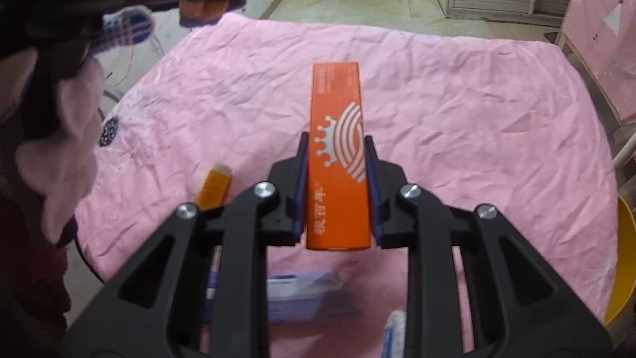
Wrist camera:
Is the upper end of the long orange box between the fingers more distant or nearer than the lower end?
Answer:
More distant
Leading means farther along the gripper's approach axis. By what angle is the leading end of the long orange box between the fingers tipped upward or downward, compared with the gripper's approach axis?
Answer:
Up by 41°
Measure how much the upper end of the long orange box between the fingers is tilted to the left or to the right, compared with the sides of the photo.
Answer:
Left by 2°
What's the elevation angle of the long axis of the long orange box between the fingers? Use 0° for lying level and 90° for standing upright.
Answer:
14°
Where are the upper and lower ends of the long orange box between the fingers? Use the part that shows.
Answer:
x=333, y=62 and x=341, y=250
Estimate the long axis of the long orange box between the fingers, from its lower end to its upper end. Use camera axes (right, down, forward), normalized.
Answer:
(-0.01, -0.98, 0.22)
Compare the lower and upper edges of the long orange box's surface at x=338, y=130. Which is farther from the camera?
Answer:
Upper
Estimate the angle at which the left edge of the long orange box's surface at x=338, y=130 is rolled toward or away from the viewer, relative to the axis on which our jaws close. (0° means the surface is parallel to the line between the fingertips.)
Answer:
Away by 2°
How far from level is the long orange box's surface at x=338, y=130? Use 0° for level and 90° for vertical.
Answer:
14°
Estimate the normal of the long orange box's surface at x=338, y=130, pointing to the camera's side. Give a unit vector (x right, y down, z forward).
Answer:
(-0.08, -0.24, -0.97)
